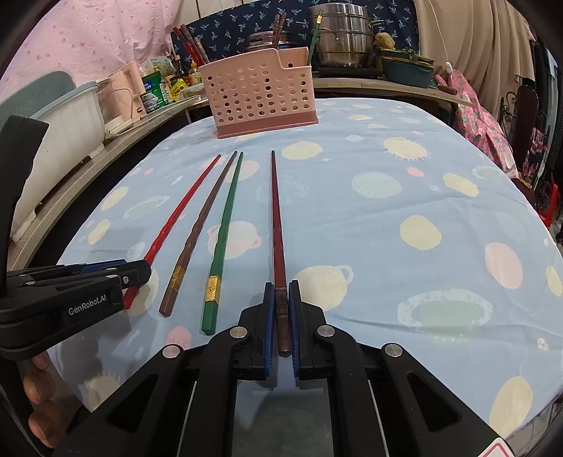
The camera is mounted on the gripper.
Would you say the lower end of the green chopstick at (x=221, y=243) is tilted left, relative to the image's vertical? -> yes
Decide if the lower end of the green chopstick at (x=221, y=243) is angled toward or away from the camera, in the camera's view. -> toward
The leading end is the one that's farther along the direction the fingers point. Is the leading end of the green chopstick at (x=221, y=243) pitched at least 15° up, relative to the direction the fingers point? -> yes
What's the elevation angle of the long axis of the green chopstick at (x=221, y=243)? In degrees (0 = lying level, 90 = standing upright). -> 1°
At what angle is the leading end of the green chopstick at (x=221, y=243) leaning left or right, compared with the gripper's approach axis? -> left by 4°
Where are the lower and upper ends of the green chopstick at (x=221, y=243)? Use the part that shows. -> (x=207, y=335) and (x=242, y=152)
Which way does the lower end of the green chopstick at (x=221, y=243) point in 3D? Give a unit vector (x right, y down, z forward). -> x=0.05, y=0.68, z=-0.73
